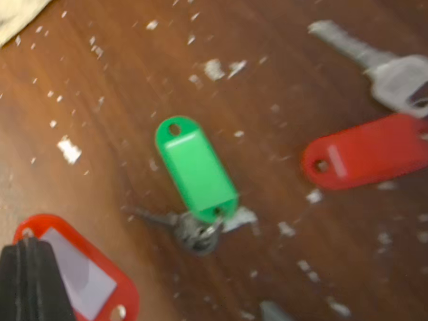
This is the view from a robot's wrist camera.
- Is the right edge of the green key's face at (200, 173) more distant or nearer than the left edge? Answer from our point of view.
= more distant
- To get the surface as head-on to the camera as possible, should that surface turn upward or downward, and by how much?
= turn it downward by 7 deg
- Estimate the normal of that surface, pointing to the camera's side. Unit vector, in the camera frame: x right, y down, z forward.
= (0.20, -0.16, -0.97)
